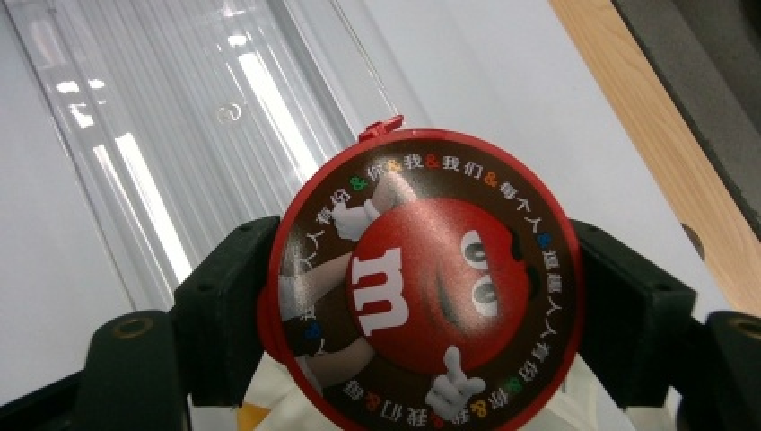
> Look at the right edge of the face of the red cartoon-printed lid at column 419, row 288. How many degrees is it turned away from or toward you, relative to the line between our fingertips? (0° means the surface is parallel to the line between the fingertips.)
2° away from me
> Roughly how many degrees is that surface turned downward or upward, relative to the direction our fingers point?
22° upward
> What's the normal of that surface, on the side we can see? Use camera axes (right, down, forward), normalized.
[0.03, -0.07, -1.00]
